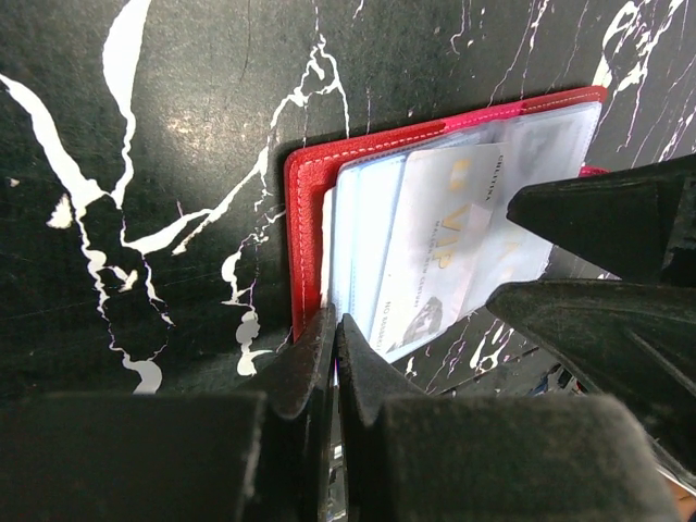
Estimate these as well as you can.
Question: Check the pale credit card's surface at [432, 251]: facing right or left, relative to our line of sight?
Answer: right

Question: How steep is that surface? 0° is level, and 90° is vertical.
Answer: 2°

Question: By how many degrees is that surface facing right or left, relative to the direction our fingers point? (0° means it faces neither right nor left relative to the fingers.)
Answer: right by 37°

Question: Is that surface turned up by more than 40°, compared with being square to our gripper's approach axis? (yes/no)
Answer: no

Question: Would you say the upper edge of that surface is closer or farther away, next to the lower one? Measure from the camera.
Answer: closer

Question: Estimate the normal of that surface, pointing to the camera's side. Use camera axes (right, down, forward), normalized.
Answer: x=0.59, y=0.45, z=-0.67

